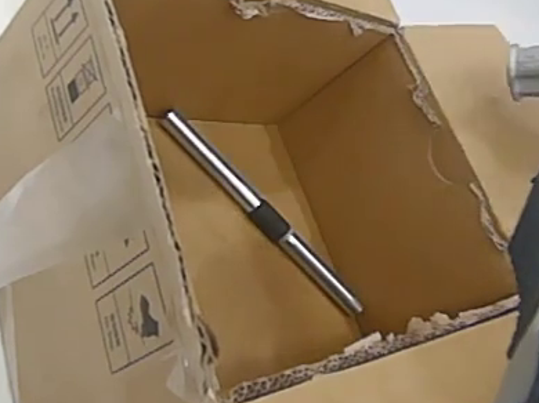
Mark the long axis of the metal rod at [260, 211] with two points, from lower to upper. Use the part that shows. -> [360, 313] and [165, 113]
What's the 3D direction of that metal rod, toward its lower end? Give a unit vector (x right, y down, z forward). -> x=0.67, y=0.70, z=0.23
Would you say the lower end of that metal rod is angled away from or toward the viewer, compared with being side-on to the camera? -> Away
